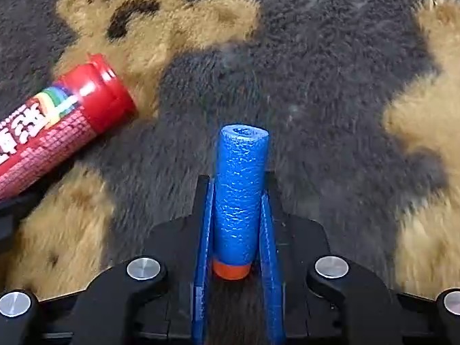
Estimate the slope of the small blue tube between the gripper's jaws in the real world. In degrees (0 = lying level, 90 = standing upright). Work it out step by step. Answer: Ends: upper [244, 124]; lower [232, 267]
Axis, lower to upper (right, down, forward): x=0.07, y=-0.92, z=-0.39
Up: x=-0.27, y=-0.39, z=-0.88
Result: 43°
